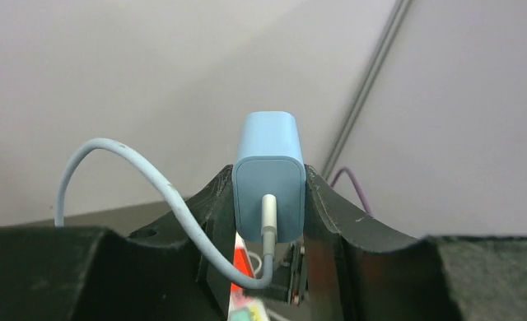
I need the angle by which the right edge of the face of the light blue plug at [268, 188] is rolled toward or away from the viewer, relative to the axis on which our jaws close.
Away by 2°
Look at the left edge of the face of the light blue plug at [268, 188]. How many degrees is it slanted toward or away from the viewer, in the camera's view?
Toward by 1°
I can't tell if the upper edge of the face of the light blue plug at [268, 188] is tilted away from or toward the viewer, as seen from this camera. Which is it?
Toward
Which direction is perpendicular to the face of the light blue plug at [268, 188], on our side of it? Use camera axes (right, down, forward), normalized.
(0.00, 0.39, -0.92)
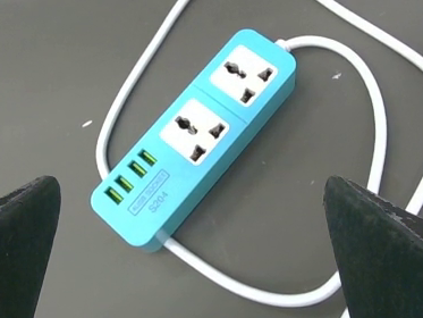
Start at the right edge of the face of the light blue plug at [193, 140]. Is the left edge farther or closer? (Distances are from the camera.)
Farther
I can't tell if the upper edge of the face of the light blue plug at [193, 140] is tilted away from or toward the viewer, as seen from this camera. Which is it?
Away
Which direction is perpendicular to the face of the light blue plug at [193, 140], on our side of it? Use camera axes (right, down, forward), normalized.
(-0.10, -0.27, -0.96)
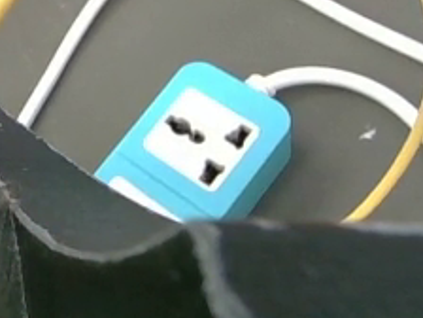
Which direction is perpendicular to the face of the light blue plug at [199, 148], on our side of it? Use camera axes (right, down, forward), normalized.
(-0.02, -0.37, -0.93)
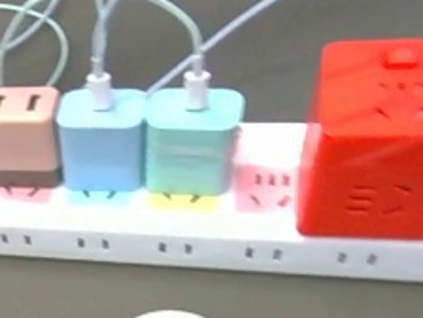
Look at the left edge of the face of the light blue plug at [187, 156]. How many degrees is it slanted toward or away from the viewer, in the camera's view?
Away by 4°
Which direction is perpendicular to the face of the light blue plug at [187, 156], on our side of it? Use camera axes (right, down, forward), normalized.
(-0.03, 0.64, -0.76)
